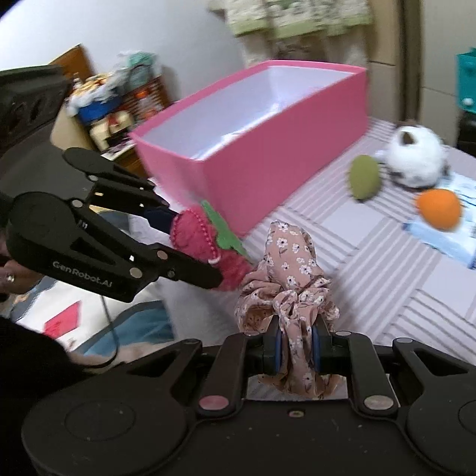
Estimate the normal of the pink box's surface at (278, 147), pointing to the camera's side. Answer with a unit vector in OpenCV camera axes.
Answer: [0.63, 0.42, -0.65]
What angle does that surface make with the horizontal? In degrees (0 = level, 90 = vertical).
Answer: 90°.
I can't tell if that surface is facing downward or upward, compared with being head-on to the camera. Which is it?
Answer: Down.
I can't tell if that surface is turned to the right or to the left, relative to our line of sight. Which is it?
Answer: Right.
